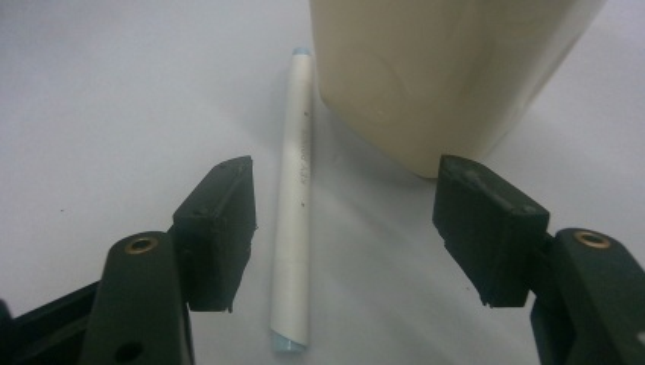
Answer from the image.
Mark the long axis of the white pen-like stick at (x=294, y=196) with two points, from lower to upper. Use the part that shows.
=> (x=288, y=350) and (x=301, y=47)
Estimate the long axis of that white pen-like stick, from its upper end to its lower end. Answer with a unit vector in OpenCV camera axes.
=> (0.01, 0.85, -0.52)
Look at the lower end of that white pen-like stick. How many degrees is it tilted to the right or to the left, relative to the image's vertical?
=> 2° to the left
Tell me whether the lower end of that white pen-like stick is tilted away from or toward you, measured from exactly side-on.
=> Toward me
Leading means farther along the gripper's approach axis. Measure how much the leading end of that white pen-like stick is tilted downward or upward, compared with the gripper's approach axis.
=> 41° upward
